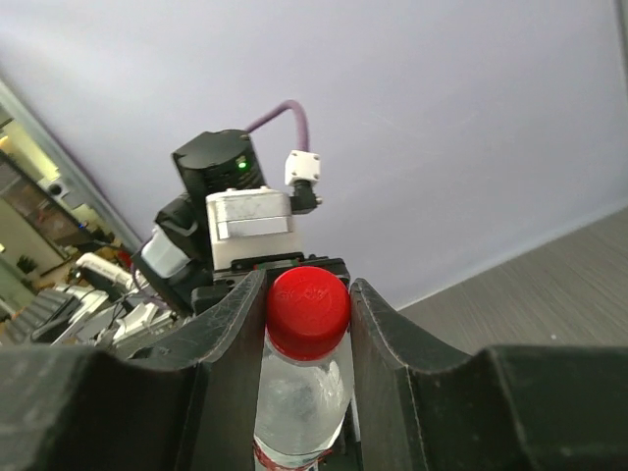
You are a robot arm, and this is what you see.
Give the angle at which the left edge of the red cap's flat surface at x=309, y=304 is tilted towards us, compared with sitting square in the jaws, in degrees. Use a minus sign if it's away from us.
2
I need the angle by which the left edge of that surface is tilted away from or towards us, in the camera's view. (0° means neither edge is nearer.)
2 deg towards.
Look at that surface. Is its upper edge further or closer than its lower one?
Further.
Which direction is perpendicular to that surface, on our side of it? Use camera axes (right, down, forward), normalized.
[0.04, -0.46, -0.89]
